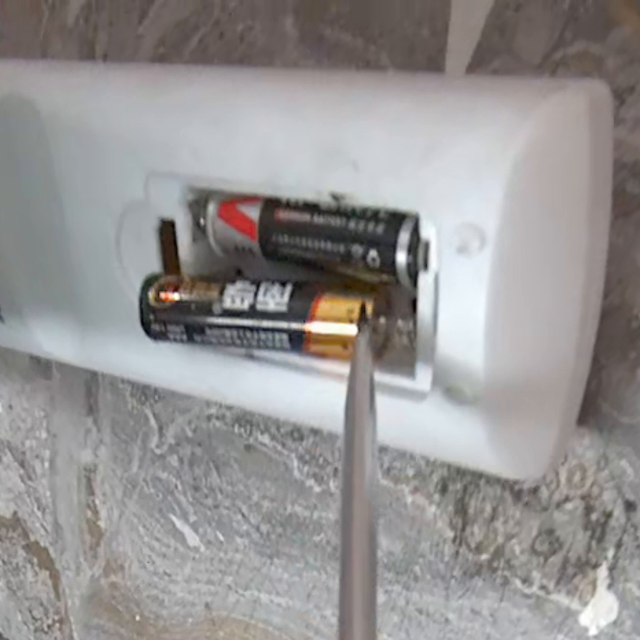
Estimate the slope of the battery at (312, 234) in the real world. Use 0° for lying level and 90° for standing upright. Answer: 6 deg
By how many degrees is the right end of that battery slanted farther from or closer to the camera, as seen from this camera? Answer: closer by 37 deg
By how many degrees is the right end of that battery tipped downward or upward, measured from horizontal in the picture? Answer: down by 8 deg
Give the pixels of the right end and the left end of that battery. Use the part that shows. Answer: (424, 250) and (197, 218)
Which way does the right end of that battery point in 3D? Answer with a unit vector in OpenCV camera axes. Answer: (0.80, 0.12, -0.58)
